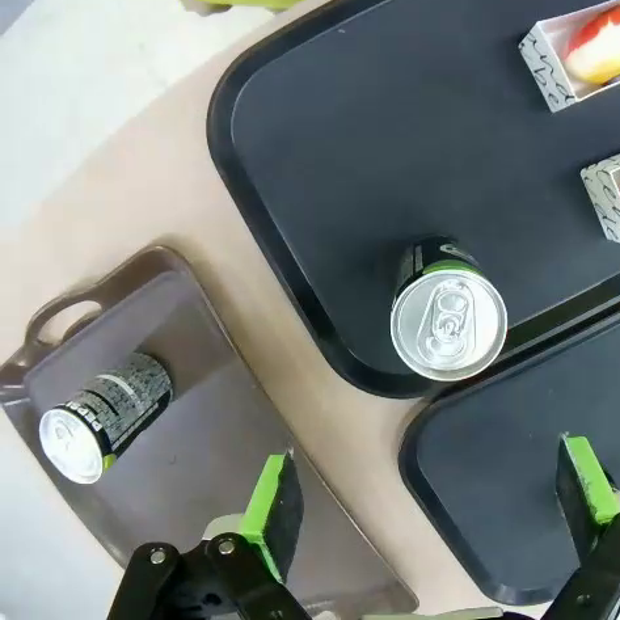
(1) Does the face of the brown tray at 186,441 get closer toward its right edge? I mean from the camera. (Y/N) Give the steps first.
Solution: Normal (right, down, forward): [-0.21, 0.29, -0.93]
Result: Y
